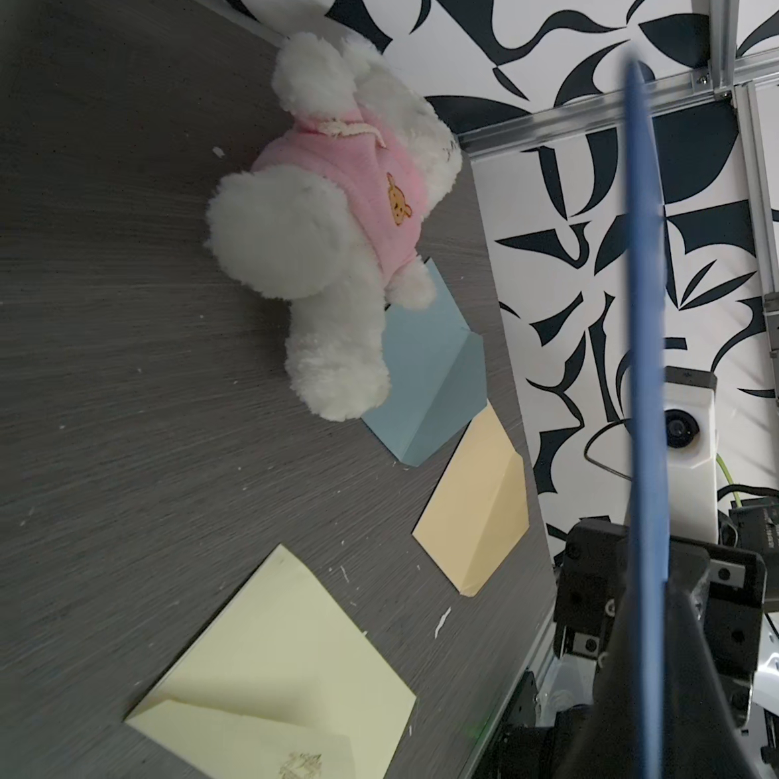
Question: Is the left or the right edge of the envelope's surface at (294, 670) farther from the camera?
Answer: Right.

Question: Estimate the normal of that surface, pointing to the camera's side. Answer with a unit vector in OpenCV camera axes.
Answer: (0.76, -0.12, -0.64)

